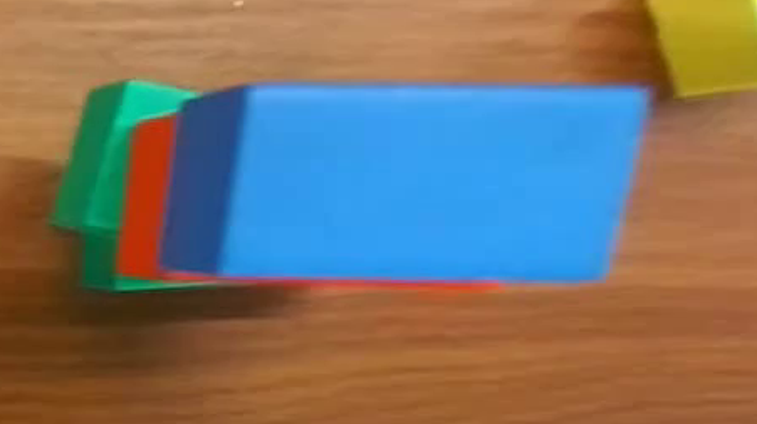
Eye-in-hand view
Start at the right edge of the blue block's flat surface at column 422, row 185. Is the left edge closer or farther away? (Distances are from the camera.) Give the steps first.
Normal (right, down, forward): x=0.44, y=0.04, z=-0.90
Result: closer
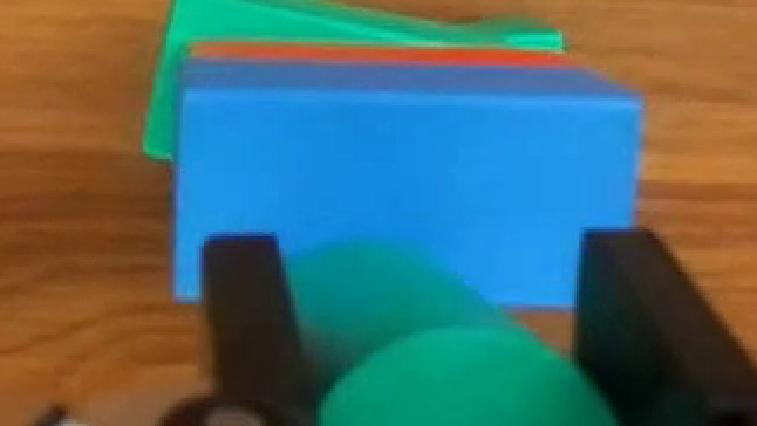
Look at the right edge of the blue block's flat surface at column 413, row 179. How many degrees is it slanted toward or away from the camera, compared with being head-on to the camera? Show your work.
Normal (right, down, forward): x=0.12, y=0.20, z=-0.97
Result: away by 8 degrees
